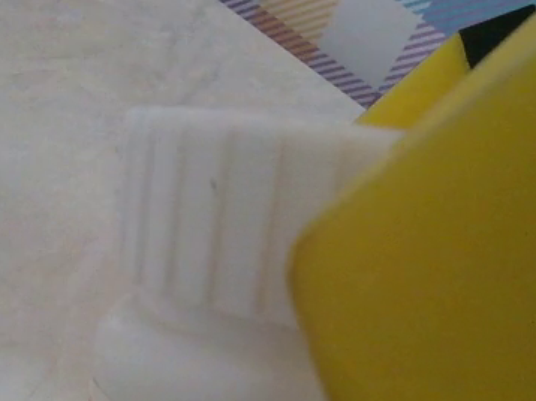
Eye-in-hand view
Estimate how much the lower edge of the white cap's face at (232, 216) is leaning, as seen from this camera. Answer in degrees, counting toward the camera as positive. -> -6
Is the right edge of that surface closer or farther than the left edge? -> Closer
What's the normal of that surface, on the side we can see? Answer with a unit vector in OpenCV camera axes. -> (-0.51, 0.06, -0.86)
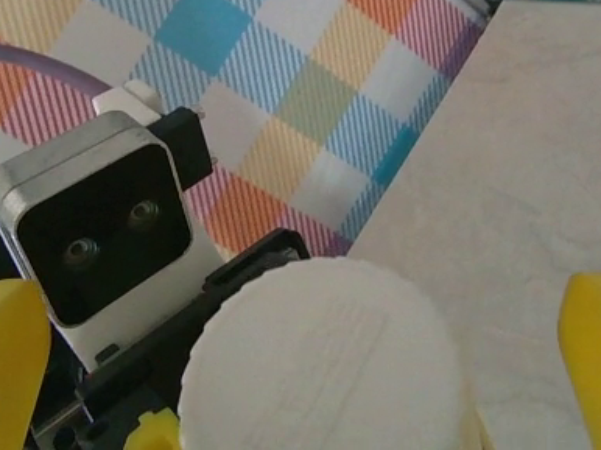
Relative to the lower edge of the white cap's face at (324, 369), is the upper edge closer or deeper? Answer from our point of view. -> Deeper
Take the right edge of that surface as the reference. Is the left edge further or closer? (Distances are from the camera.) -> Further
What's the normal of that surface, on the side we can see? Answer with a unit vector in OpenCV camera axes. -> (-0.18, -0.61, -0.77)
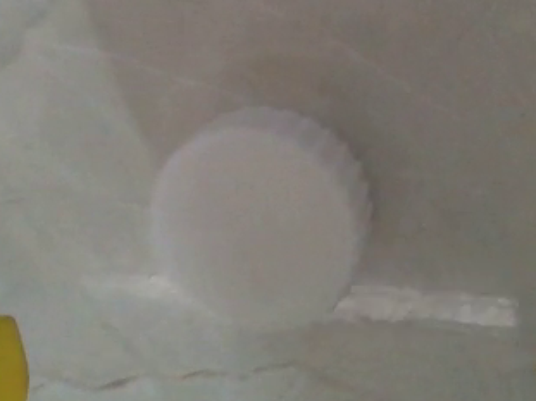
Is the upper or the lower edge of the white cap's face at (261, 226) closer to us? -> Upper
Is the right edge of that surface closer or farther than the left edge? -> Closer
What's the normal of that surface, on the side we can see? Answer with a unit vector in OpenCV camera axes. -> (-0.28, 0.32, -0.90)
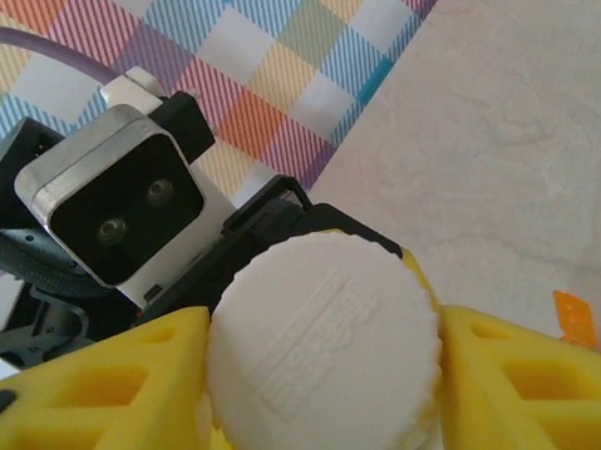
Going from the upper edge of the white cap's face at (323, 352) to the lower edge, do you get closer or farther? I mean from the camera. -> Closer
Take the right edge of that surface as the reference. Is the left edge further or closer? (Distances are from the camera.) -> Further
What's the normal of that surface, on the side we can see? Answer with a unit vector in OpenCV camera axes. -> (-0.24, -0.45, -0.86)
